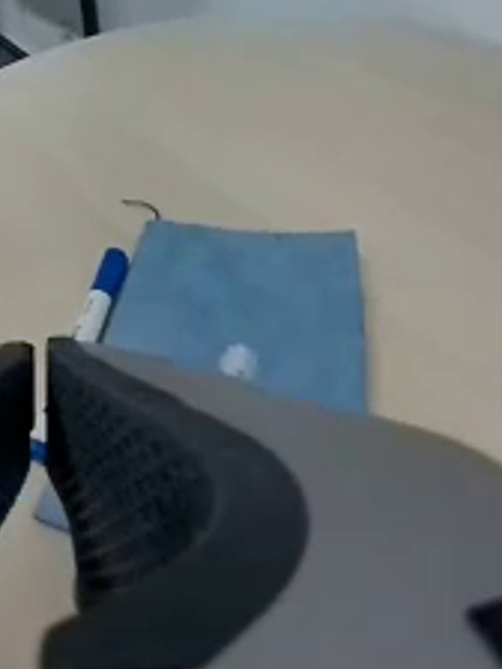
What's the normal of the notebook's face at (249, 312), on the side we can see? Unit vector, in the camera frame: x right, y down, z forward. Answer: [0.10, -0.53, -0.84]
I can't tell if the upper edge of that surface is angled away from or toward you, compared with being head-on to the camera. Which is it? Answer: away
